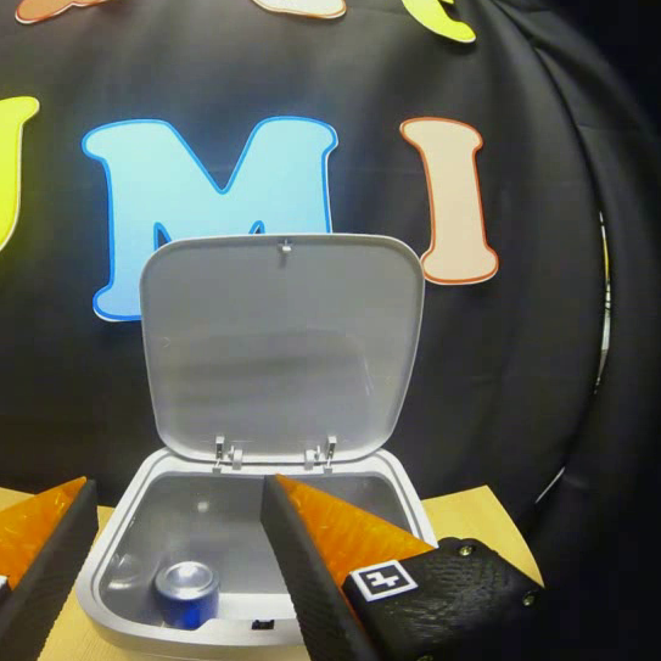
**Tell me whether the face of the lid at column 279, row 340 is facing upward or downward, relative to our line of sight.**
downward

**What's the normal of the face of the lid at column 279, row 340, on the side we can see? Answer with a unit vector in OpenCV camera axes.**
(0.23, 0.38, -0.90)

